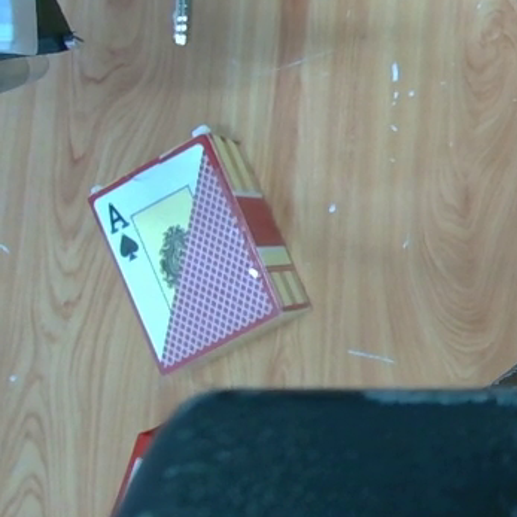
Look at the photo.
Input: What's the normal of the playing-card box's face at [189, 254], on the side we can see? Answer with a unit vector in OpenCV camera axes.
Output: (-0.60, 0.02, -0.80)
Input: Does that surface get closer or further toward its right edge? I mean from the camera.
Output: closer
